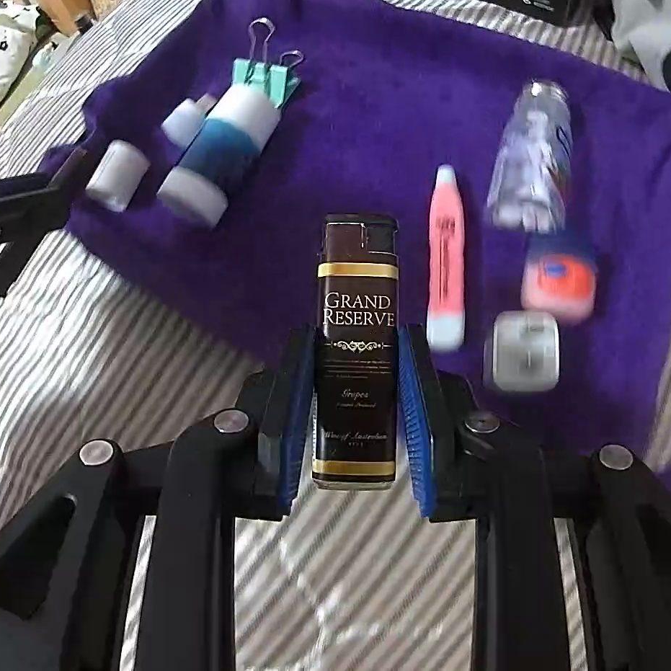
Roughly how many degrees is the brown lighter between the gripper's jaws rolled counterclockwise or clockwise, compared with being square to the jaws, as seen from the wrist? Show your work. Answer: Ends: upper (358,214); lower (356,490)
Axis, lower to upper (right, down, forward): x=0.02, y=-0.99, z=0.10
Fingers: x=0.04, y=-0.49, z=0.87
Result: 0 degrees.
